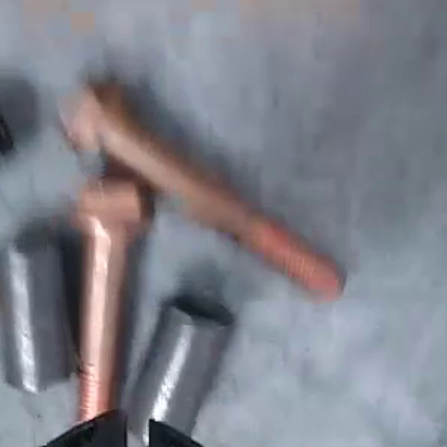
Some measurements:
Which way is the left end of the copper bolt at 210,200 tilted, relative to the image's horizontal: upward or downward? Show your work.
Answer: Ends: left 73,105; right 342,291
Result: Upward
